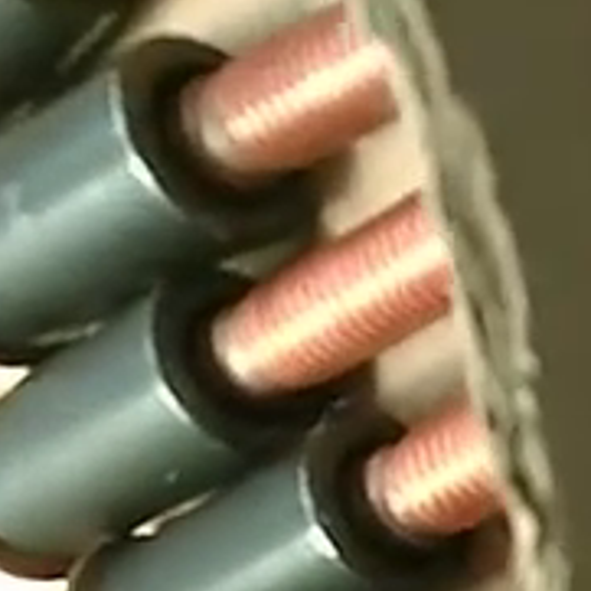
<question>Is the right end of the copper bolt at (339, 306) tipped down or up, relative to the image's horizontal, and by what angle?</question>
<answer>Up by 30 degrees</answer>
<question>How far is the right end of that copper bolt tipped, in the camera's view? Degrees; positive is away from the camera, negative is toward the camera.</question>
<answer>-39</answer>
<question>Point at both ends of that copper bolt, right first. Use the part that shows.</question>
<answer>(449, 242) and (225, 372)</answer>
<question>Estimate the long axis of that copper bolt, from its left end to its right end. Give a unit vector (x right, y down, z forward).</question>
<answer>(0.64, -0.42, -0.64)</answer>
